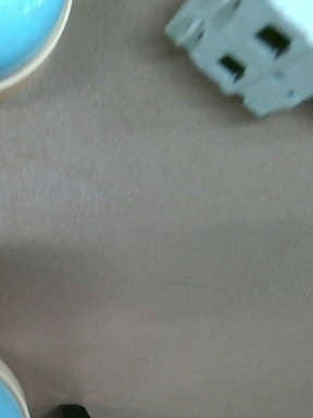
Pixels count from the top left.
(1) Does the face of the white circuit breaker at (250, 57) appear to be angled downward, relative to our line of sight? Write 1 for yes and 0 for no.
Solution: 1
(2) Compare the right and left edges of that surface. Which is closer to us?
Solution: the right edge
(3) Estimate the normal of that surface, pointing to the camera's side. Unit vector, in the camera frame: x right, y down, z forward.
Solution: [-0.59, 0.74, -0.31]
